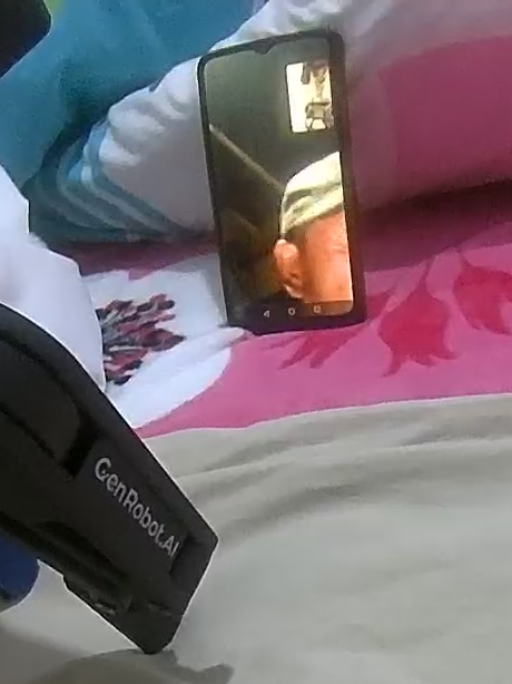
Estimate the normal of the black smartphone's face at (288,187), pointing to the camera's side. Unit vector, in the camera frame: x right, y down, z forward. x=-0.40, y=0.18, z=-0.90
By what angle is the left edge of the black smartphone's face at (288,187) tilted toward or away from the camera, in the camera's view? Away by 22 degrees.
